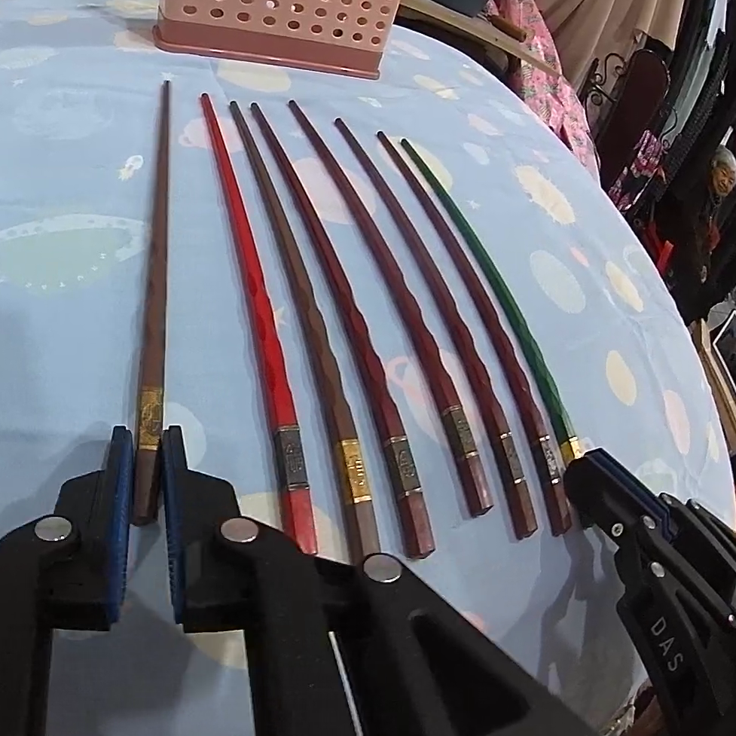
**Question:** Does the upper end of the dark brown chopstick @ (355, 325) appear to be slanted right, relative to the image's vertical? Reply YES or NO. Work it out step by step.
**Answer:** Ends: upper (252, 104); lower (423, 557)
Result: NO

